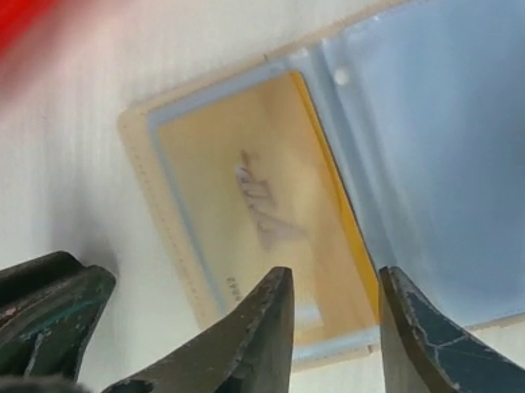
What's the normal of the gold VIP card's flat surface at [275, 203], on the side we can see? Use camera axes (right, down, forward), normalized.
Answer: [-0.42, 0.15, -0.89]
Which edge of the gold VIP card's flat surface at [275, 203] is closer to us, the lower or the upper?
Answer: Upper.
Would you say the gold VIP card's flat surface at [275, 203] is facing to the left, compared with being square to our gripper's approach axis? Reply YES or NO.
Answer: YES
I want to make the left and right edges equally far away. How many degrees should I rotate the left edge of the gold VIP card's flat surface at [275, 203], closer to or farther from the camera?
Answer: Turn it closer to the camera by 24°.
